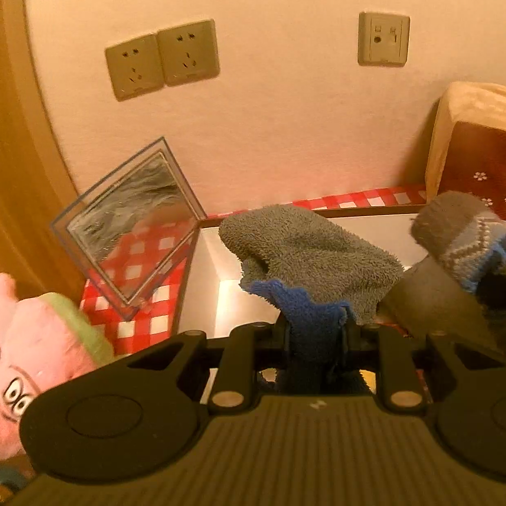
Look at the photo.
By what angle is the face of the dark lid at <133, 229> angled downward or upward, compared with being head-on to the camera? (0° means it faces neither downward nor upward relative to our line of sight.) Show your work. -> Normal (right, down, forward): (0.76, 0.08, -0.65)
Result: Down by 2°
